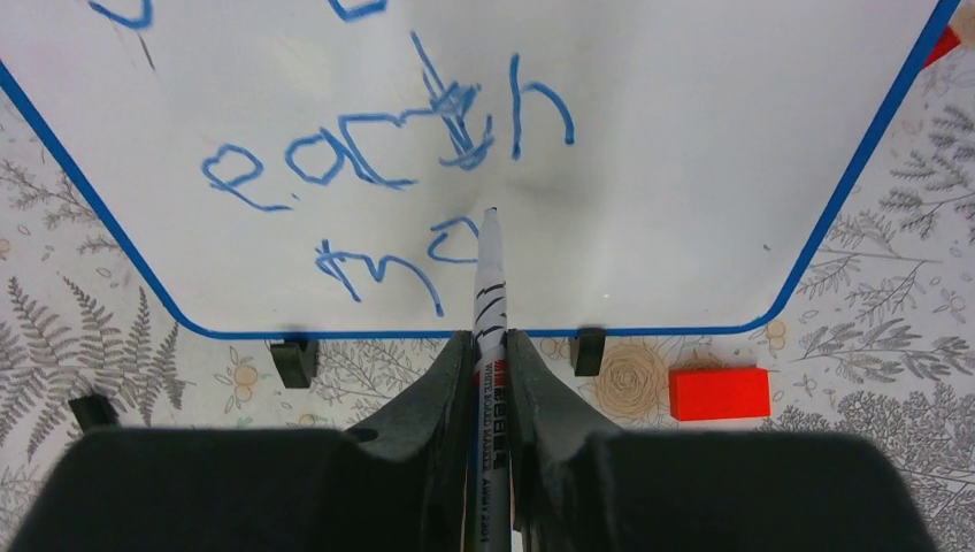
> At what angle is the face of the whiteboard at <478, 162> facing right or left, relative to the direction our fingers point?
1 degree right
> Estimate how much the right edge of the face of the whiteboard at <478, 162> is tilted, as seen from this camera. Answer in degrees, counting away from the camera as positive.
-1
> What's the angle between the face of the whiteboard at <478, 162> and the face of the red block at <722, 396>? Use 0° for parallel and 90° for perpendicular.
51 degrees
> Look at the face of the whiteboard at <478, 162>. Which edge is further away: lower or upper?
lower
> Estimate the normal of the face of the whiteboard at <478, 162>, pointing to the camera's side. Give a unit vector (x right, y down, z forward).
(0.00, 0.70, -0.71)
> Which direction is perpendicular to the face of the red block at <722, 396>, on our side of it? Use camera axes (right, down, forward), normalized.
(-0.01, -0.10, -0.99)
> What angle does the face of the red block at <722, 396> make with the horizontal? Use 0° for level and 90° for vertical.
3 degrees
